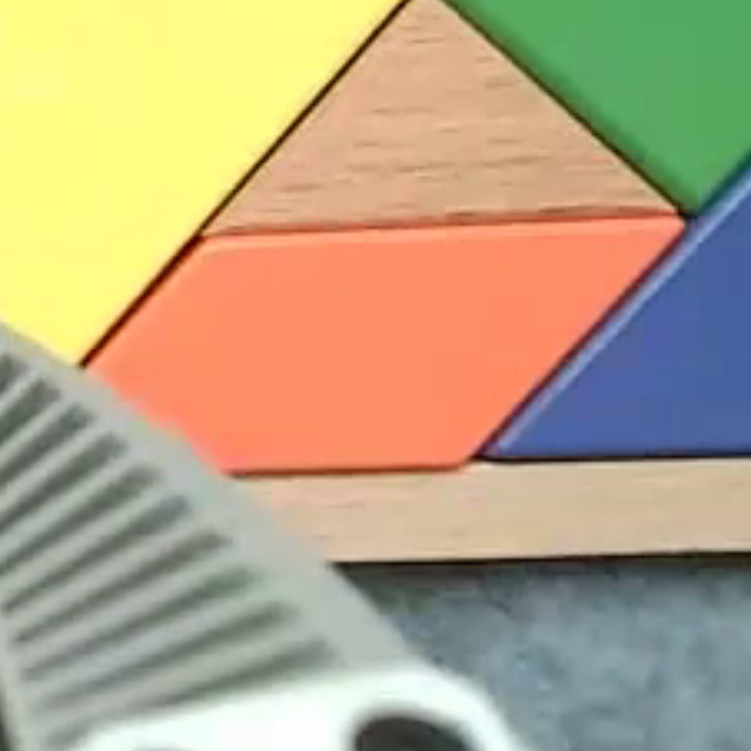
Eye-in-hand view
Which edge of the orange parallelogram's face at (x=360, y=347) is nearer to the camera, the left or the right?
Left
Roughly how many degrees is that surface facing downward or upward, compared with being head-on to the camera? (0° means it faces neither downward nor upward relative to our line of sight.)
13° down
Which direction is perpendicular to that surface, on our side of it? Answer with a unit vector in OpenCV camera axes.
x=0.21, y=0.23, z=-0.95
